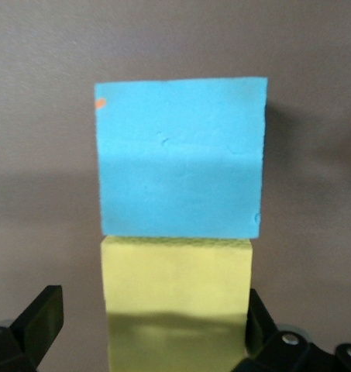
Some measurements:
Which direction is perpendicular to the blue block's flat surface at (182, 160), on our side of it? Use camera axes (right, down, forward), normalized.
(-0.09, 0.21, -0.97)
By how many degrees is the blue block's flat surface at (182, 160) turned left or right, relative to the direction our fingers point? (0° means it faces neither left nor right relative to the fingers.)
Left by 6 degrees.
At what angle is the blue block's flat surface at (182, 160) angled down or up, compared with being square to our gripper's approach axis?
Down by 8 degrees.
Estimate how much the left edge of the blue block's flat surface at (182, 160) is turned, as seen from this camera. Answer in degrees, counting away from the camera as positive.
4
